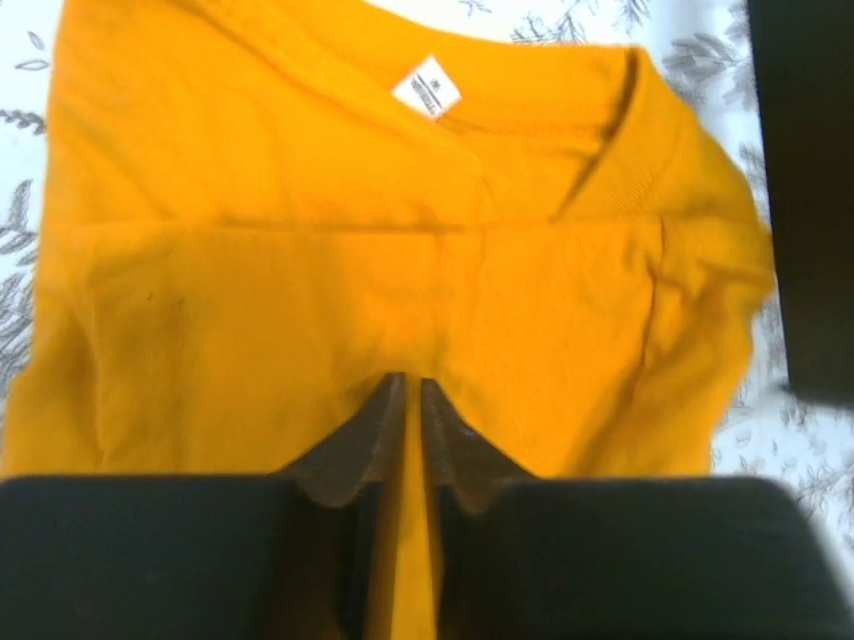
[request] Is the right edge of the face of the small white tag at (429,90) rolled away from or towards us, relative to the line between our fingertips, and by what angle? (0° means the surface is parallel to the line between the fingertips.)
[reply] 7° away from us
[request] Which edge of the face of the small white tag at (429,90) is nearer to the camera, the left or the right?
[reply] the left edge
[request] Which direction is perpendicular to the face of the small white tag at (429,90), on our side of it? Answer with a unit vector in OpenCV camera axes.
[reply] x=0.13, y=0.00, z=-0.99
